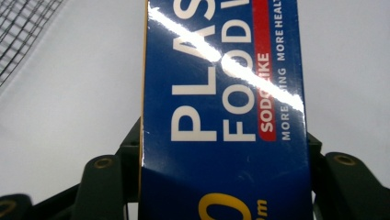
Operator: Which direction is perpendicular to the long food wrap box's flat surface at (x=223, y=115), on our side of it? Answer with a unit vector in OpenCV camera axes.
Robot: (-0.08, -0.15, -0.99)
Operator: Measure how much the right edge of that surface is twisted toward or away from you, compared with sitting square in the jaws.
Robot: 5° toward me
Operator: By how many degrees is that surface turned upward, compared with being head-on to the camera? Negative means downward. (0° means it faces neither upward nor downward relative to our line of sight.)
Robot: 7
